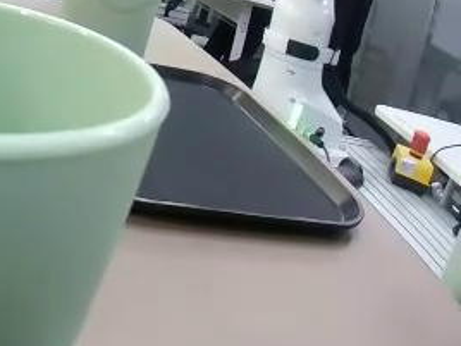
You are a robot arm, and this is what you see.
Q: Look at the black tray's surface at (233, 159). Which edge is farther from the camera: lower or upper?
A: the upper edge
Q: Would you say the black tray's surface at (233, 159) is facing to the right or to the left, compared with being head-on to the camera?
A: to the right
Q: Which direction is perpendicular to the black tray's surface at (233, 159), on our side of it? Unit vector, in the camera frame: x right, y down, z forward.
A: x=0.30, y=-0.88, z=-0.36
